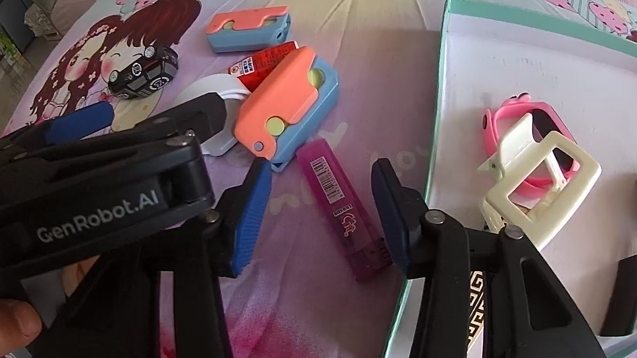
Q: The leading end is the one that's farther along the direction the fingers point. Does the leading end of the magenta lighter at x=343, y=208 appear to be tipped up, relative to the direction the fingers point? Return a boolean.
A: true
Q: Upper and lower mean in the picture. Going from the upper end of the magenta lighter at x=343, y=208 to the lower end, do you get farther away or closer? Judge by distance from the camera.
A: closer
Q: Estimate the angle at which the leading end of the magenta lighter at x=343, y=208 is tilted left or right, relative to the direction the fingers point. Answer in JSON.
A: {"direction": "left", "degrees": 28}
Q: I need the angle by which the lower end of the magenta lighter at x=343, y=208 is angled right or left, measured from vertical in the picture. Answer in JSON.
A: {"direction": "right", "degrees": 29}
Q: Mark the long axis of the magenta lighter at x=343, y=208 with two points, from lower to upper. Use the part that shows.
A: x=379, y=273 and x=308, y=142
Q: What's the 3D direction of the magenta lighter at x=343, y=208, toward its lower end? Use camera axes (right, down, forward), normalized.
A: (0.41, 0.82, -0.40)
